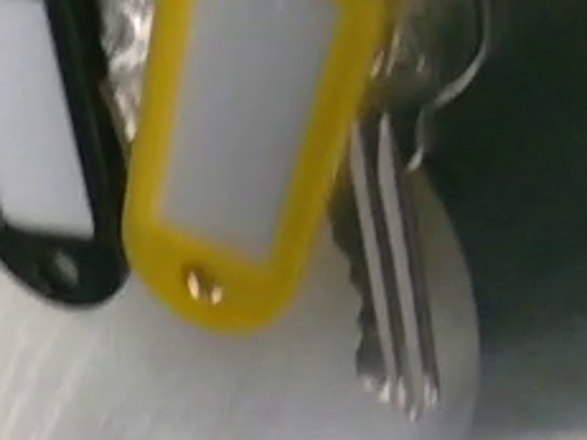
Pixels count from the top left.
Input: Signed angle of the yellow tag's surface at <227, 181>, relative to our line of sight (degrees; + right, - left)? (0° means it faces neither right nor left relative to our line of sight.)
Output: -19
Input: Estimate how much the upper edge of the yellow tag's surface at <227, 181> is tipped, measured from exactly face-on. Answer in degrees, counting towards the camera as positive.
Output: 19
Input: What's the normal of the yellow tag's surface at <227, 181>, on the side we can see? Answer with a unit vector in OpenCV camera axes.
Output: (-0.27, 0.33, -0.91)
